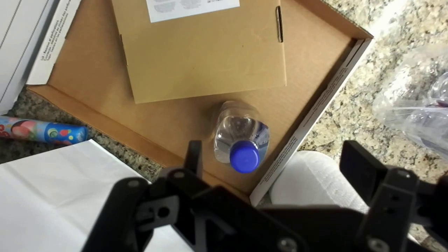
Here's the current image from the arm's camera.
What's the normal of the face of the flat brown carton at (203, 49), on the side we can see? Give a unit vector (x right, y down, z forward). (-0.18, 0.26, -0.95)
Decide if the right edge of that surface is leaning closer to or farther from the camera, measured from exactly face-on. closer
